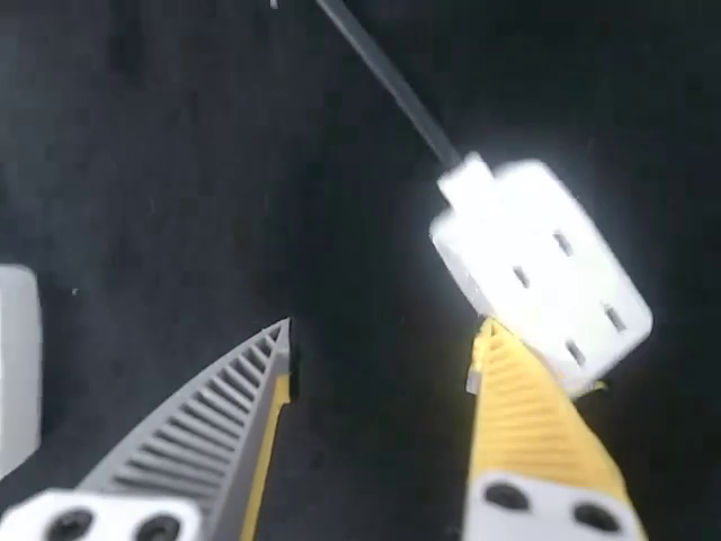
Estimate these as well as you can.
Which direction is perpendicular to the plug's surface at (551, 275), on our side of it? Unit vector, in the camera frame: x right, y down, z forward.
(0.04, 0.06, -1.00)
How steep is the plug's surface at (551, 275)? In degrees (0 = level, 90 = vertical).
4 degrees
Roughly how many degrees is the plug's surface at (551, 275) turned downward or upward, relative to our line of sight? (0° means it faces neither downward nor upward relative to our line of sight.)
4 degrees down
